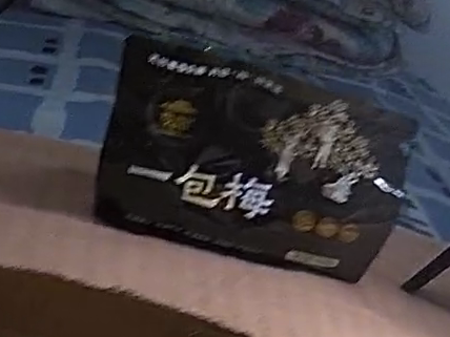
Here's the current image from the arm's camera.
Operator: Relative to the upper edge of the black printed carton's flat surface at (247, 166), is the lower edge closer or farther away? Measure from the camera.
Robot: farther away
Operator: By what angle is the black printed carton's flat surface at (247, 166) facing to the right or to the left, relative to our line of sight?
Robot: 13° to the right
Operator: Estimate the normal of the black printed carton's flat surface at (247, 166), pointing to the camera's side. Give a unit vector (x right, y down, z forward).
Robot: x=0.19, y=0.24, z=-0.95
